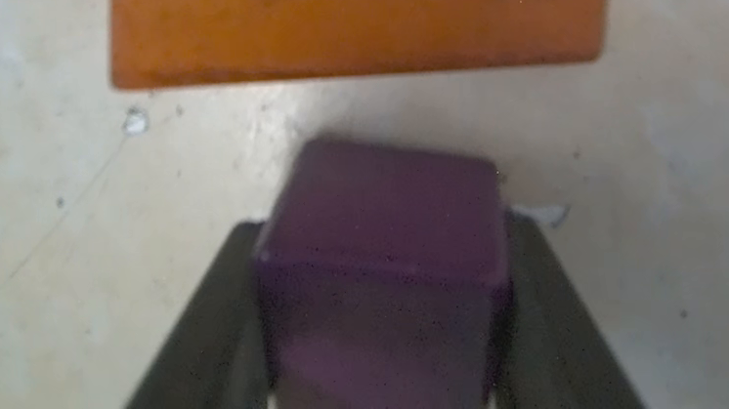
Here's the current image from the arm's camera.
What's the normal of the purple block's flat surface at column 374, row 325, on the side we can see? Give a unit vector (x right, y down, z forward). [-0.11, 0.61, -0.79]
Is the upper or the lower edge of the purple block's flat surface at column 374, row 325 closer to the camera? Upper.
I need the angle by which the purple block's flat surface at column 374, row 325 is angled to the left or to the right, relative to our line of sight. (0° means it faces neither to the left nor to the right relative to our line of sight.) 8° left.
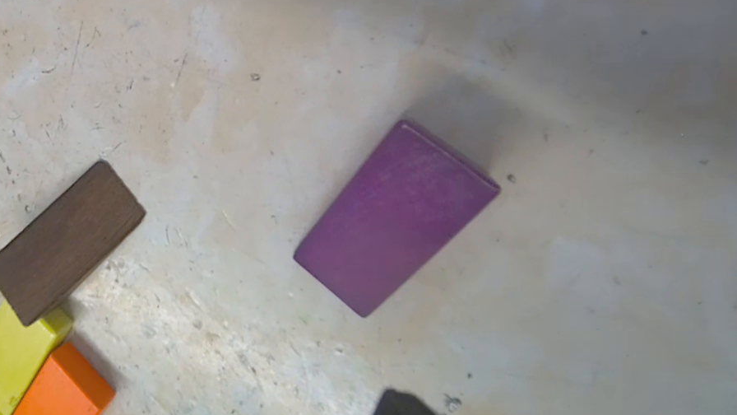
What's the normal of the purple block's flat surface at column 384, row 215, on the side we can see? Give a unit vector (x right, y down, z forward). [-0.25, 0.50, -0.83]
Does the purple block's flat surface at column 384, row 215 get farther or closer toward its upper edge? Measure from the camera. Closer.
